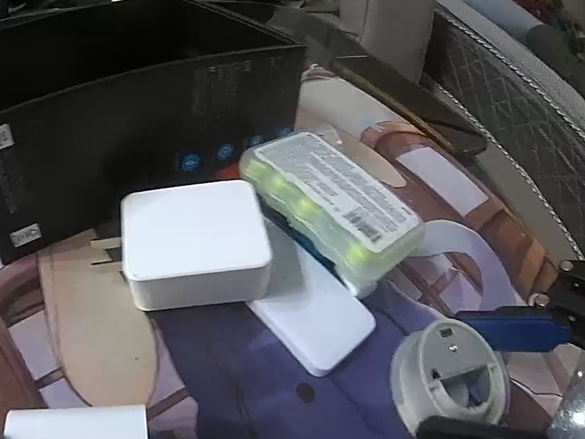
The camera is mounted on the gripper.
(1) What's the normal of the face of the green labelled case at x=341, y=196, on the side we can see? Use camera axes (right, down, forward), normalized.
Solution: x=0.24, y=-0.72, z=-0.65
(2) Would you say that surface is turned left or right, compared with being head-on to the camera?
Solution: Right
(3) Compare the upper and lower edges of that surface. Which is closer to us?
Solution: Lower
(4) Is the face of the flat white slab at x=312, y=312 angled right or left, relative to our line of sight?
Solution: Right
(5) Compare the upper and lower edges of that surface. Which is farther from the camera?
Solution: Upper
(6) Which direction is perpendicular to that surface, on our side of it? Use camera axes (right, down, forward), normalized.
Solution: x=0.22, y=-0.70, z=-0.69
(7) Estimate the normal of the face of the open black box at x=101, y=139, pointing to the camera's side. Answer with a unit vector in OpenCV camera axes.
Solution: x=0.66, y=0.61, z=-0.45
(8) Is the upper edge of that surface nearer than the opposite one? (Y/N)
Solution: Y
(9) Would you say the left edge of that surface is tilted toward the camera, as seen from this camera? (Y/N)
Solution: Y
